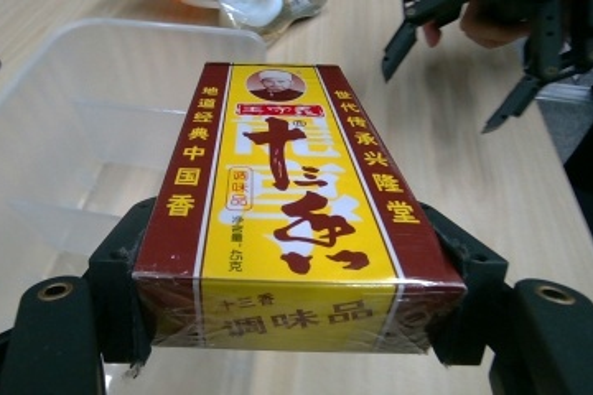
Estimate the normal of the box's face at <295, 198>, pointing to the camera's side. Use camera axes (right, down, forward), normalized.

x=0.12, y=-0.75, z=-0.65

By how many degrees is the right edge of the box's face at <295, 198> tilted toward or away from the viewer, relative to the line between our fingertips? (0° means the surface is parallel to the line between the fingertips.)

2° away

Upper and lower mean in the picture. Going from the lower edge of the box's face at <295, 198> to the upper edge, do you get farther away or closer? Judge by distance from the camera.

farther away

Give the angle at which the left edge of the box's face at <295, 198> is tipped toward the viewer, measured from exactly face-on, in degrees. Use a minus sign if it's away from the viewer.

10

